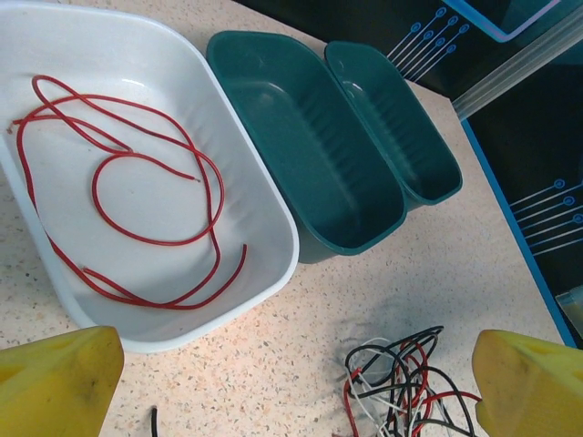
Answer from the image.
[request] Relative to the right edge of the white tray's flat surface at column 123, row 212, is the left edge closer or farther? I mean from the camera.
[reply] Closer
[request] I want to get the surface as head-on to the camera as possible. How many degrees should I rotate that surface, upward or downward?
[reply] Turn it 26 degrees down
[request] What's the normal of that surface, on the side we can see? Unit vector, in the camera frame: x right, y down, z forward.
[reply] x=0.55, y=-0.41, z=-0.72
